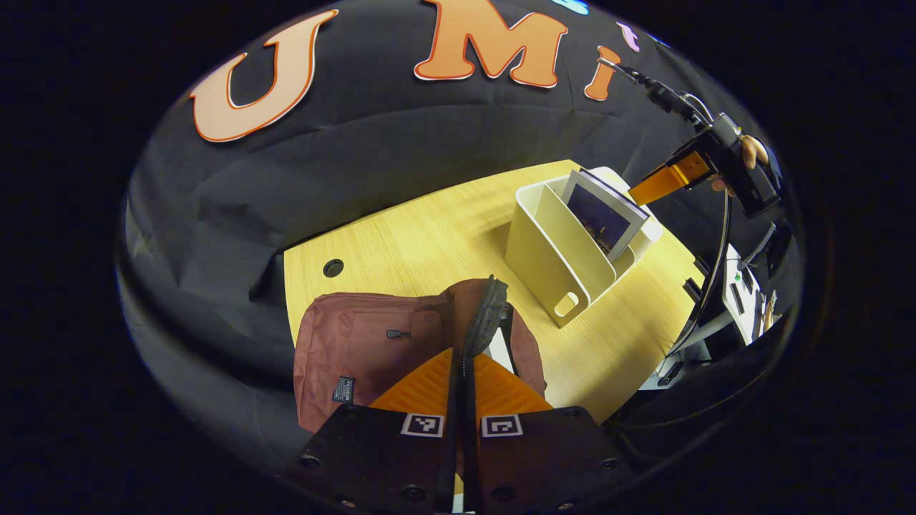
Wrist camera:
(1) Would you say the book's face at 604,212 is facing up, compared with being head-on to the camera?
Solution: no
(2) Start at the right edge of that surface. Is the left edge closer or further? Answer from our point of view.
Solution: further
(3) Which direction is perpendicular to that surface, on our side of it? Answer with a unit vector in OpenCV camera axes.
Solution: (-0.89, 0.37, -0.28)
